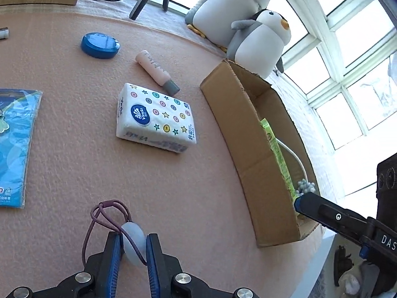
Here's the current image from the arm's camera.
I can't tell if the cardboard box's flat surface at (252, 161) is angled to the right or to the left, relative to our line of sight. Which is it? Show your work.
Normal (right, down, forward): (-0.74, 0.02, -0.67)
Result: left

